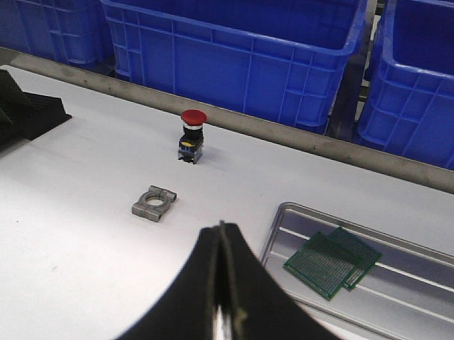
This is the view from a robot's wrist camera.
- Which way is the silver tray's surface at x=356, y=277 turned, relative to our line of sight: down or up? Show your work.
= Normal (right, down, forward): (0.12, -0.80, -0.59)
Result: up
